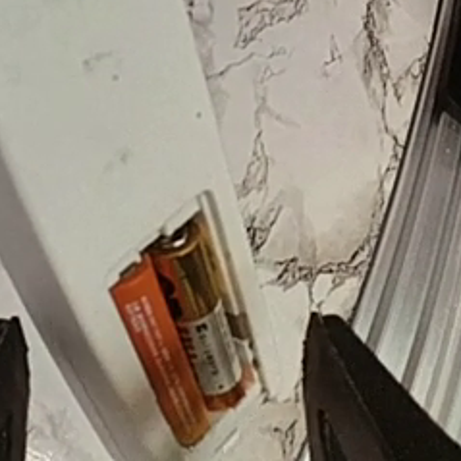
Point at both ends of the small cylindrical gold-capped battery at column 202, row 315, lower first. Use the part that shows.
column 232, row 406 and column 174, row 223

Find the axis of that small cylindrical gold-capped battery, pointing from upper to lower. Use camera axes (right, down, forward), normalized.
x=0.21, y=0.79, z=0.57

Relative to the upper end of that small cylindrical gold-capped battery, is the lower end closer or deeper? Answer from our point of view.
deeper

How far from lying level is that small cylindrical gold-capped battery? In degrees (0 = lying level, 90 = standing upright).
37°

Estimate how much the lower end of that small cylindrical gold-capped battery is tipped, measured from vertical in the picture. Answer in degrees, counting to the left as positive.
-18

